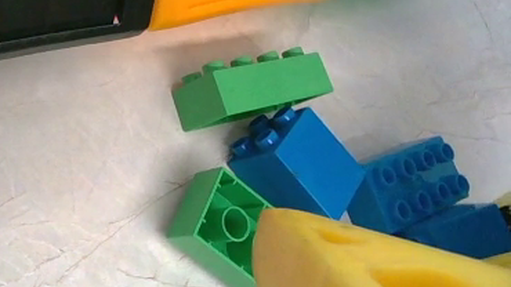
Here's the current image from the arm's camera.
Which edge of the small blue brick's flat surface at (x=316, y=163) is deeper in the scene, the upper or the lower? upper
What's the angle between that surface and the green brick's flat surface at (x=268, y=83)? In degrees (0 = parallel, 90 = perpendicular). 0 degrees
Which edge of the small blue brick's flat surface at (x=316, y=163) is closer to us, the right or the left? left
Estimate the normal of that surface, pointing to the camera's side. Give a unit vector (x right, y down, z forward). (0.63, -0.21, -0.74)
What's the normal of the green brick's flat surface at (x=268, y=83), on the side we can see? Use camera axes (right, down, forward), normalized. (0.64, -0.21, -0.74)
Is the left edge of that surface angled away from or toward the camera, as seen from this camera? toward
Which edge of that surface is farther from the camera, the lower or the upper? upper
